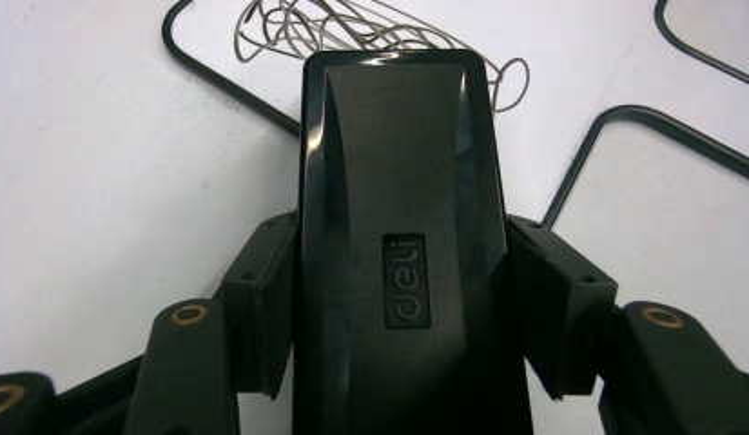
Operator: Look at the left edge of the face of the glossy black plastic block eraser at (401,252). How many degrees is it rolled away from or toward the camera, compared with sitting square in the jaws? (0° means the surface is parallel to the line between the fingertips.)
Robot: Toward by 2 degrees
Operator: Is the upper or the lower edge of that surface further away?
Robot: Upper
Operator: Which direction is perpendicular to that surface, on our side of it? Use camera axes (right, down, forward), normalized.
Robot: x=0.05, y=-0.30, z=-0.95
